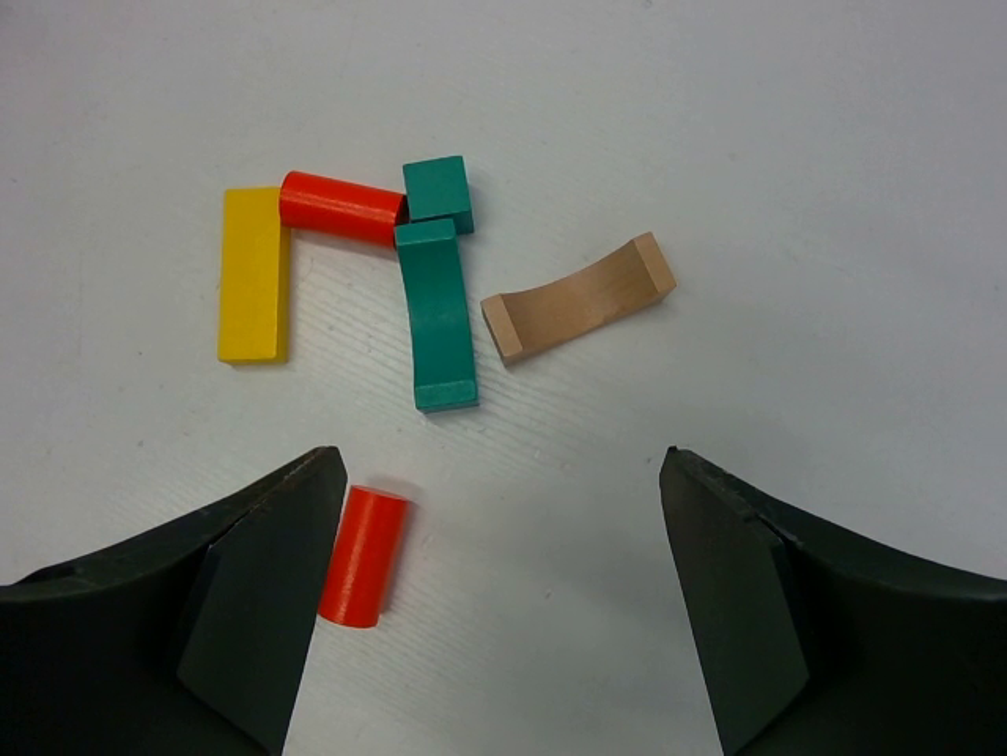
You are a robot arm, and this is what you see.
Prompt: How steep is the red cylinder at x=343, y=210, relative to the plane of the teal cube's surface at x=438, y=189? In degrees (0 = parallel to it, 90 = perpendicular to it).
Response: 1°

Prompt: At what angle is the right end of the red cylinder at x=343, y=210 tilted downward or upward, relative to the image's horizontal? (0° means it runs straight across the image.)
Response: 12° downward

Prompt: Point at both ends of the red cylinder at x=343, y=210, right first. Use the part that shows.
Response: x=403, y=222 and x=279, y=197

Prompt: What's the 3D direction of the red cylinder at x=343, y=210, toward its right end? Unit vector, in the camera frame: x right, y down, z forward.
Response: [0.98, 0.22, -0.05]

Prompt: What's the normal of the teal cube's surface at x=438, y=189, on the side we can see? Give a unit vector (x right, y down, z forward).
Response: [0.01, -0.13, -0.99]

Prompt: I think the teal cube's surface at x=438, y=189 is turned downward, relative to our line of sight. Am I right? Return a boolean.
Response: false

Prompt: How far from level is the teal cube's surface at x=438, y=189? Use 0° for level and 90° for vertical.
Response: 1°

